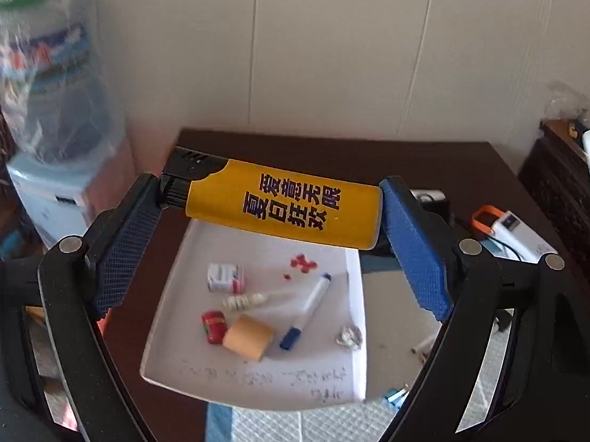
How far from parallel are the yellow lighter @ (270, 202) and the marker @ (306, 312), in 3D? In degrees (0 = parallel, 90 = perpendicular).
72°
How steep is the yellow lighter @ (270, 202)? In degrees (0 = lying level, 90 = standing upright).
2°
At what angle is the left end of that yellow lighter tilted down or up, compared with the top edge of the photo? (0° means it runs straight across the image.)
up by 12°
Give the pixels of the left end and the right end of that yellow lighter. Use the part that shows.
(161, 175) and (380, 222)
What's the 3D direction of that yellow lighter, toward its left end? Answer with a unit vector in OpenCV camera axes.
[-0.98, -0.20, -0.01]
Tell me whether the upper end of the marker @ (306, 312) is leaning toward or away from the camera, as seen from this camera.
away from the camera
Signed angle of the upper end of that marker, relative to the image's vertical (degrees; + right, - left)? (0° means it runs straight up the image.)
31
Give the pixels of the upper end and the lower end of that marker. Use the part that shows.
(329, 273) and (283, 349)
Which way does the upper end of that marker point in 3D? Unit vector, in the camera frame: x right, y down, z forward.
[0.44, -0.63, 0.64]
